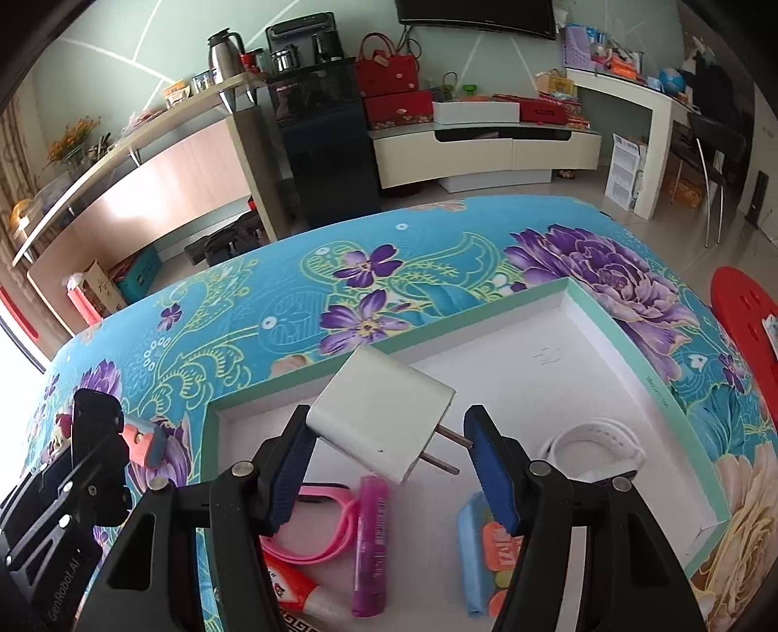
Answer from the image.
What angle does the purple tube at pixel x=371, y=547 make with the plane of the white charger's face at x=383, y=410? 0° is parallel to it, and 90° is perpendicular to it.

5°.

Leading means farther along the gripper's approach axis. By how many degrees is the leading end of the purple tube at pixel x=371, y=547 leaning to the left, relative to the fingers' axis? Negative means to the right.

-2

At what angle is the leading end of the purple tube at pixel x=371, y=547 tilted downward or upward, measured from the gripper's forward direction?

36° up.

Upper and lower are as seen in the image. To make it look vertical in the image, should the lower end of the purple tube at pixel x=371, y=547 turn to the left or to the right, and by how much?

Turn it 3° right.

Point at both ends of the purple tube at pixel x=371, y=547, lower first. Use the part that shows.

x=368, y=617 and x=375, y=475

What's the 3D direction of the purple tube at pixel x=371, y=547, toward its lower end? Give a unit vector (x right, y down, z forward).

(-0.03, 0.73, -0.68)

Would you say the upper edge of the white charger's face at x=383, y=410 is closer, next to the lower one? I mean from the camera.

Nope.

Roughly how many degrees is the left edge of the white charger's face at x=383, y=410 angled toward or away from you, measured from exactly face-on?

2° away.

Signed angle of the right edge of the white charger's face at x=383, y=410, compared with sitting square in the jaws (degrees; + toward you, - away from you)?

2

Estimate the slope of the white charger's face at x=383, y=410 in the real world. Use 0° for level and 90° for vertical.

8°.

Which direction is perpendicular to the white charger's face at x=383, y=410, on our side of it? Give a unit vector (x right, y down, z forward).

(-0.03, -0.61, -0.79)

